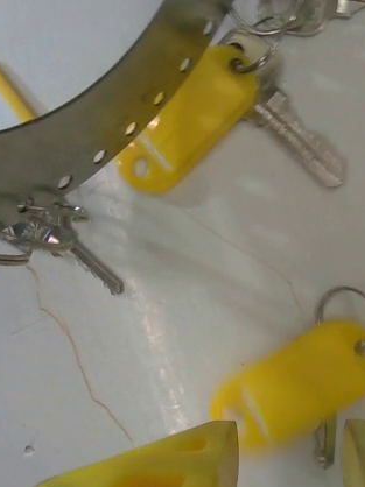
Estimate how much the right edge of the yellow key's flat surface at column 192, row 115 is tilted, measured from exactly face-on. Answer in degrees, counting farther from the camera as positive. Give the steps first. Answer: Normal (right, down, forward): x=-0.32, y=0.03, z=-0.95
Result: -18
